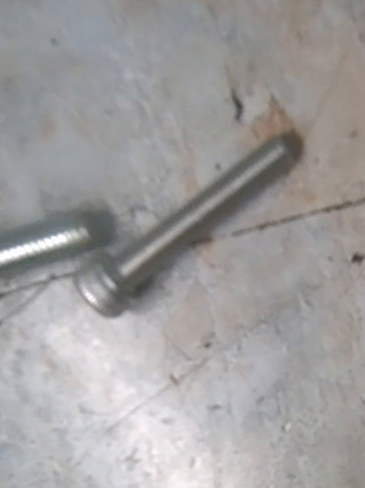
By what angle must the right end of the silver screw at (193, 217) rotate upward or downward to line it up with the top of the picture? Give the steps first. Ends: right (297, 135); left (86, 301)
Result: turn it 38 degrees downward
